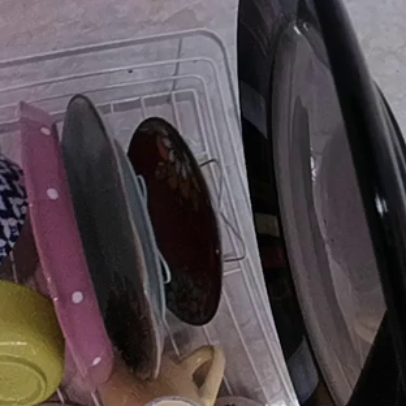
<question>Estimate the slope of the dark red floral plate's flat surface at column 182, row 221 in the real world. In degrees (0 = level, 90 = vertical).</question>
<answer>65°.</answer>
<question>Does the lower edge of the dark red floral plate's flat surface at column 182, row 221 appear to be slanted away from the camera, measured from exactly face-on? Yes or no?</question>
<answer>Yes.</answer>
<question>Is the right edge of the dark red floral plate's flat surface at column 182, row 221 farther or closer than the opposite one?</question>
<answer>Closer.</answer>
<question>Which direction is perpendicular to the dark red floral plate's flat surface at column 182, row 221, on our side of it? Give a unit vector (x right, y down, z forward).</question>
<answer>x=-0.83, y=0.17, z=-0.53</answer>
